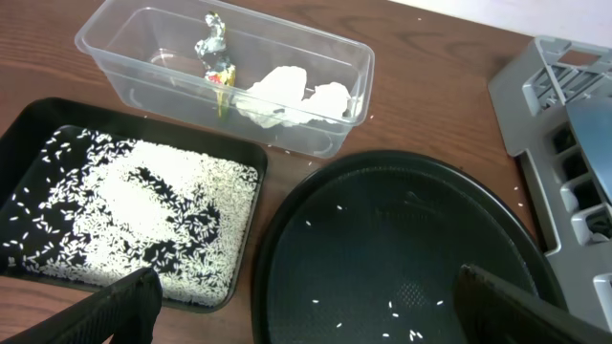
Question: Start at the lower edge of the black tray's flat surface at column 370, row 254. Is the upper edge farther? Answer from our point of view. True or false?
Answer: True

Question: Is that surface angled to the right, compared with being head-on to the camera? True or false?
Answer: True

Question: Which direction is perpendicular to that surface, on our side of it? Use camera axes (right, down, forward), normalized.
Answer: x=0.17, y=-0.46, z=-0.87

